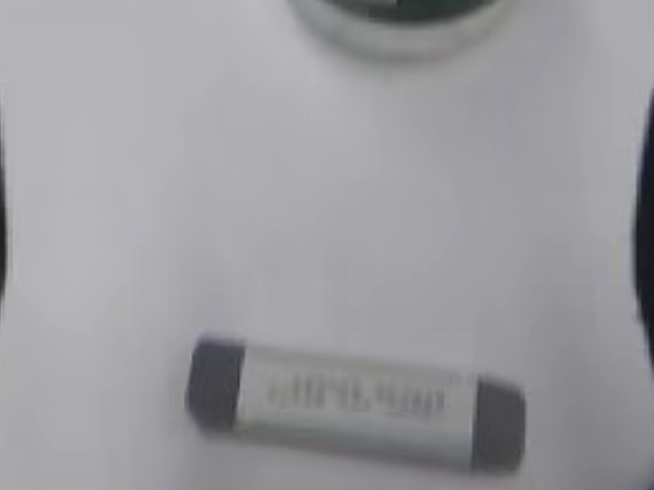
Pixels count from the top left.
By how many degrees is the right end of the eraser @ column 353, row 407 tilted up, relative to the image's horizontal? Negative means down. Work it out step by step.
Ends: right column 524, row 429; left column 187, row 385
Result: -8

